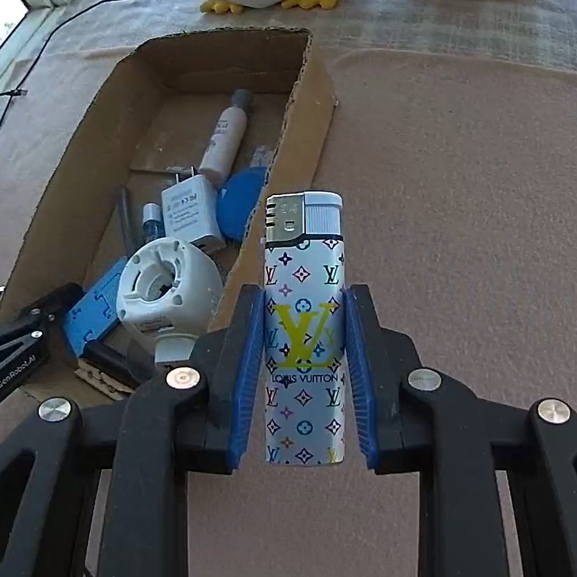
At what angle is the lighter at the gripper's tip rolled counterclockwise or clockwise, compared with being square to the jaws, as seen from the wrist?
0°.
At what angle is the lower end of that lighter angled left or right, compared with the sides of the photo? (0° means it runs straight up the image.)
Left by 1°.
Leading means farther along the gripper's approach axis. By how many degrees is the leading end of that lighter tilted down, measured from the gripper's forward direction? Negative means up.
-65
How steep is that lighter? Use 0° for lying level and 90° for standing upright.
19°.
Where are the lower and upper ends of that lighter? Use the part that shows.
[303, 466] and [305, 191]
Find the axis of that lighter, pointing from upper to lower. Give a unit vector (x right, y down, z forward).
(-0.01, 1.00, 0.05)
